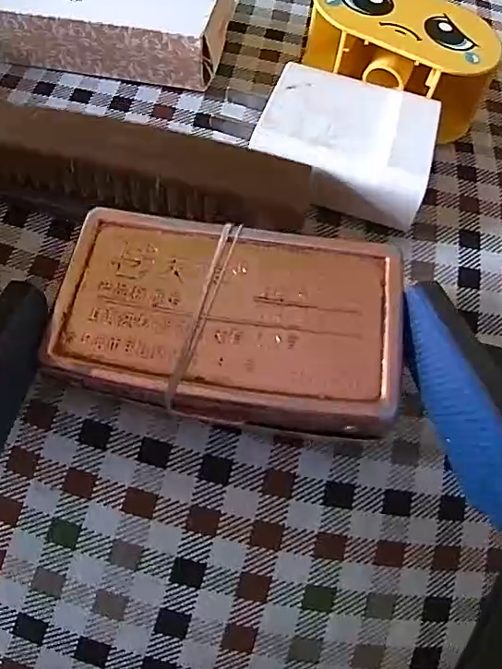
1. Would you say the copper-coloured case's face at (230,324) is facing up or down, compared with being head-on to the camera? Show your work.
Normal (right, down, forward): [-0.01, -0.38, -0.92]
Result: up
